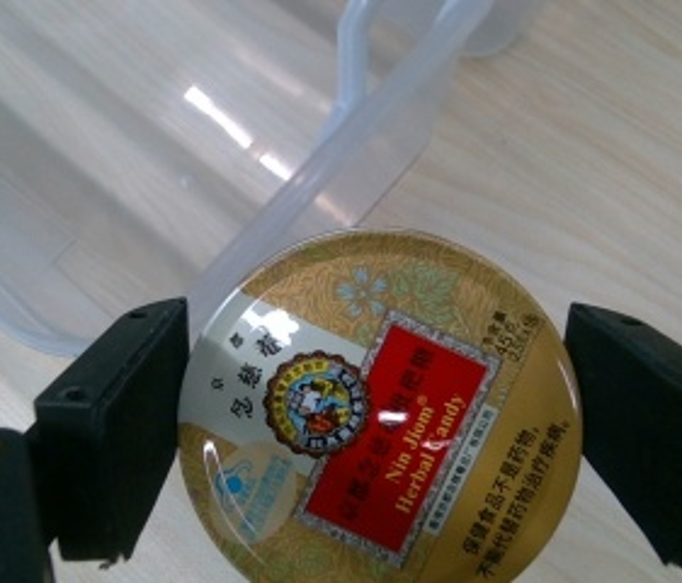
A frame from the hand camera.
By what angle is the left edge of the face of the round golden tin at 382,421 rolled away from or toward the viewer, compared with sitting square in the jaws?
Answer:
3° away
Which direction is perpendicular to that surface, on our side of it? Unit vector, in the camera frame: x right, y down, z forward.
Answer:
x=0.00, y=-0.02, z=-1.00
